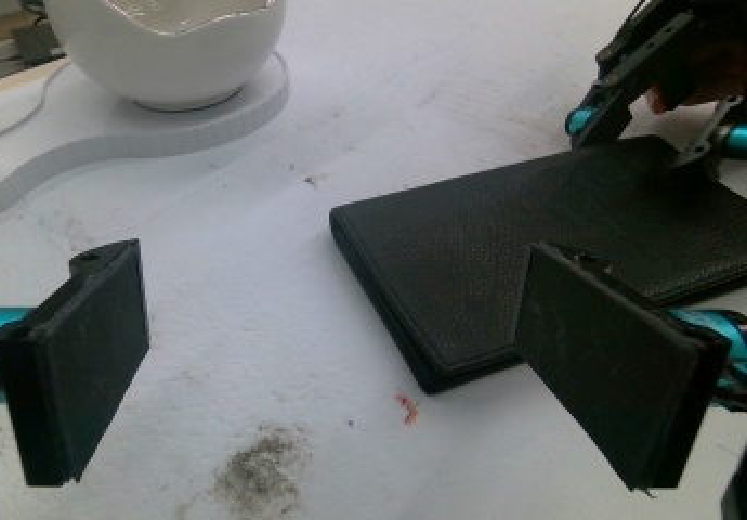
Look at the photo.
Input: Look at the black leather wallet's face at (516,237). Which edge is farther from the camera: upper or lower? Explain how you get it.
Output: Normal (right, down, forward): x=0.11, y=-0.70, z=-0.71
Result: Upper
